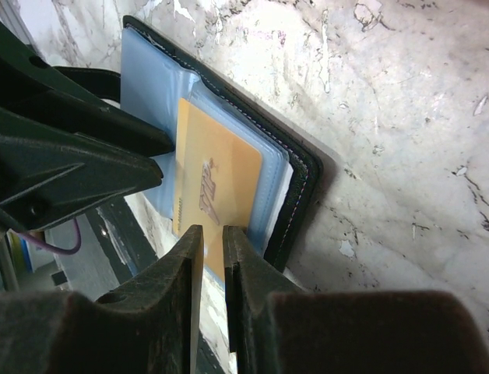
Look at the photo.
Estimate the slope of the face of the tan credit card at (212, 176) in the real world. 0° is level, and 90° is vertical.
3°
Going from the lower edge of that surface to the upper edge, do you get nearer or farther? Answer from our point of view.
nearer
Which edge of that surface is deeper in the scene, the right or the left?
left
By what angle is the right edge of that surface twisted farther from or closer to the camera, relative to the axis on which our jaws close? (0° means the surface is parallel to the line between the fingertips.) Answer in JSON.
{"direction": "closer", "degrees": 52}
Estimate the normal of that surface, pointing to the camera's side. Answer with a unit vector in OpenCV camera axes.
[-0.76, 0.20, -0.62]
